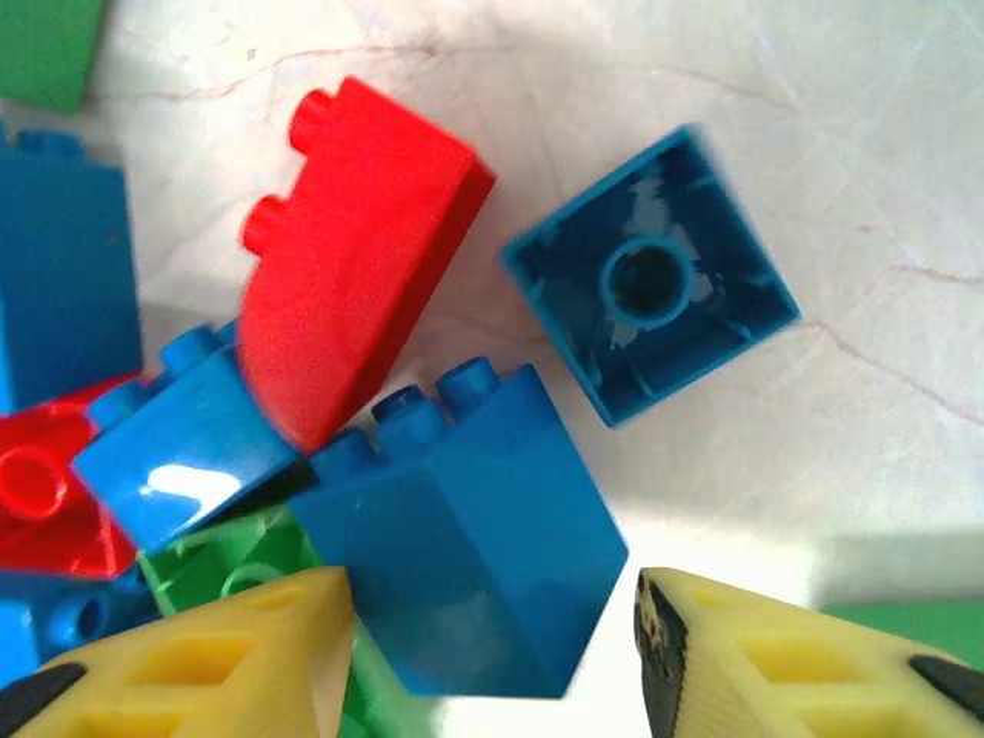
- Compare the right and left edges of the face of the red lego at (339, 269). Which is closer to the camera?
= right
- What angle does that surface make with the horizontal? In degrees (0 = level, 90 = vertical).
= 2°
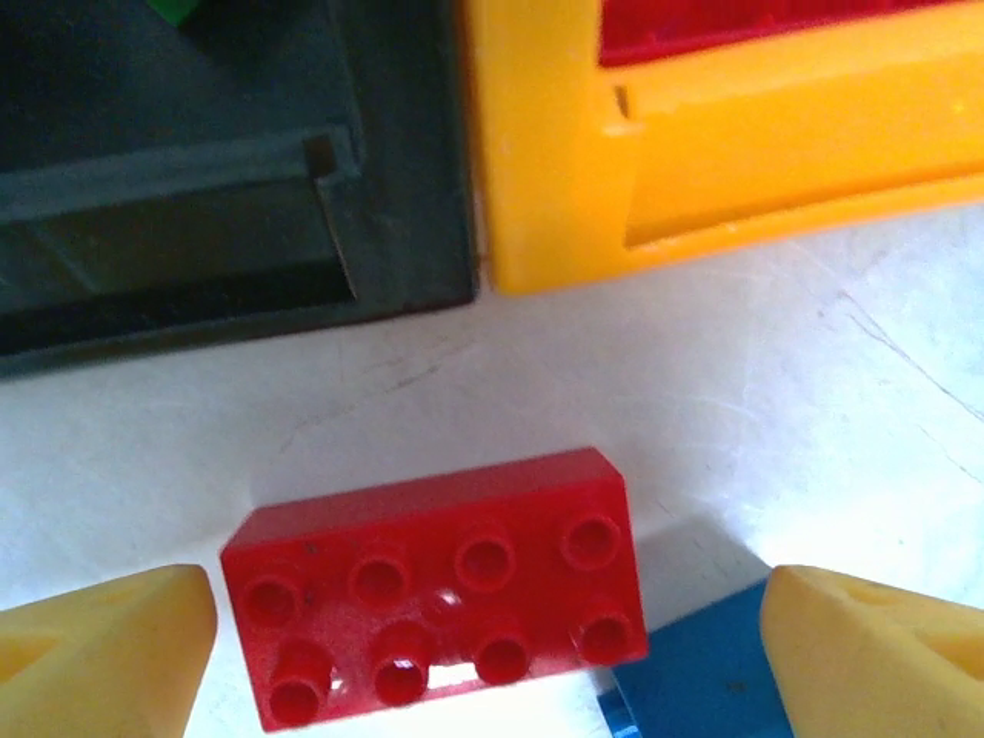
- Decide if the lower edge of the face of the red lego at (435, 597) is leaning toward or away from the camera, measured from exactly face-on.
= away
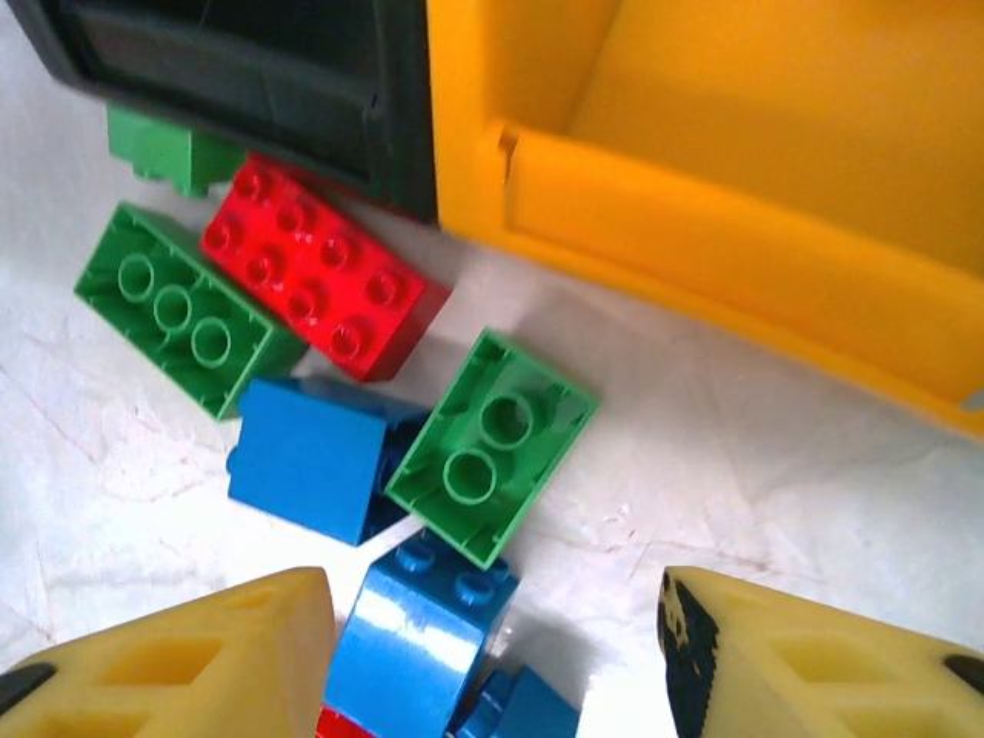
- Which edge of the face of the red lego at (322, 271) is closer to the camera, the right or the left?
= right
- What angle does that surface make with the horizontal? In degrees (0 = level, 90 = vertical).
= 0°
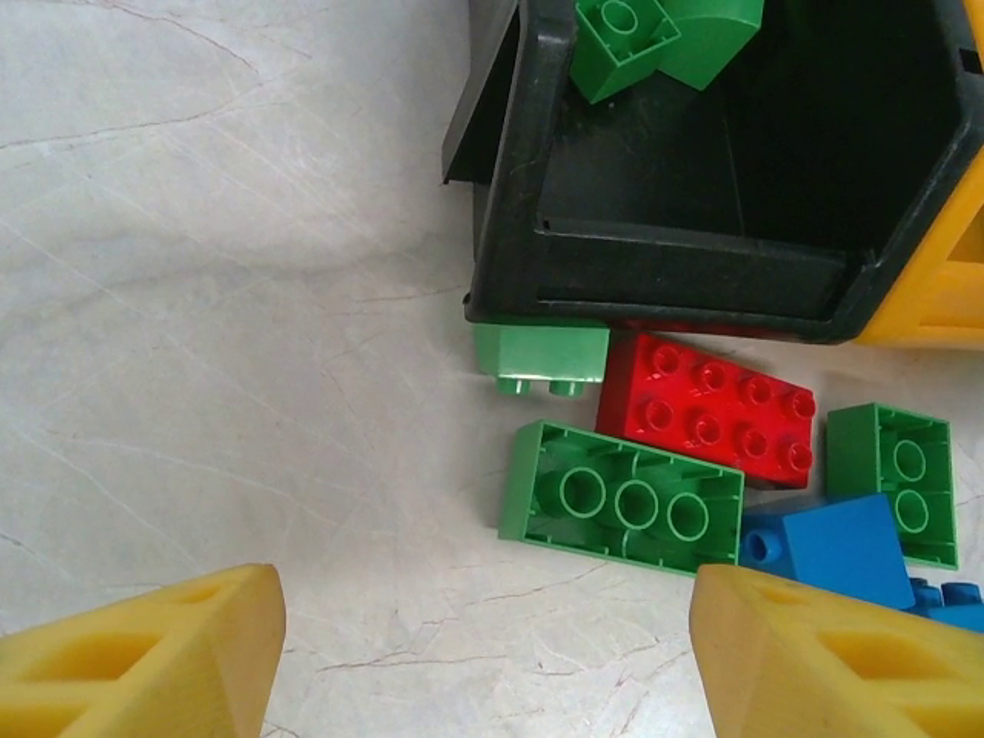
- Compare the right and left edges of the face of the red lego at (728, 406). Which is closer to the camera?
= left
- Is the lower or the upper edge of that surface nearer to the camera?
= lower
